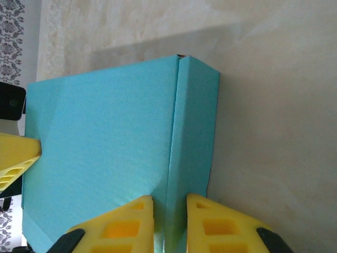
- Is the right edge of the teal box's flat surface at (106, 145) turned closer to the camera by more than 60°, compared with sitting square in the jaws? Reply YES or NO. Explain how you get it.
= Normal (right, down, forward): (-0.65, -0.03, -0.76)
Line between the fingertips: (1.00, 0.00, 0.00)
Result: NO
